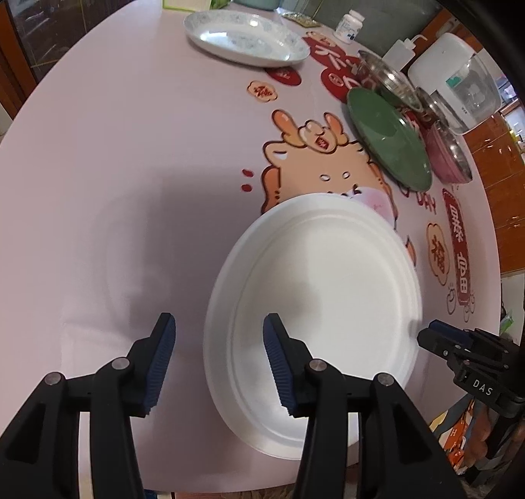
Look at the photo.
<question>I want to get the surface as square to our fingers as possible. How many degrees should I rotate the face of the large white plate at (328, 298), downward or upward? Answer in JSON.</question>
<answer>{"turn": "down", "degrees": 22}</answer>
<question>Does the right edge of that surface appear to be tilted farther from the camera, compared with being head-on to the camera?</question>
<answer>Yes</answer>
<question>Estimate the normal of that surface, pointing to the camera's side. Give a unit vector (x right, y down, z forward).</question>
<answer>[0.35, -0.15, -0.93]</answer>
